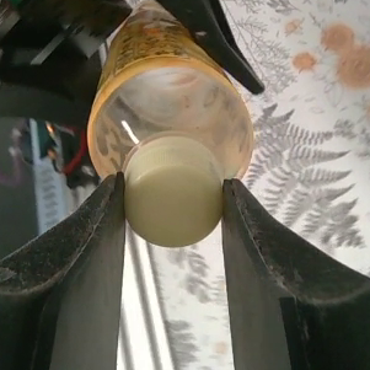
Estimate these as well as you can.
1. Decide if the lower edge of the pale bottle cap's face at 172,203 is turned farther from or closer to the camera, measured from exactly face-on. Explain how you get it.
Normal (right, down, forward): [0.05, 0.45, -0.89]
Result: Farther
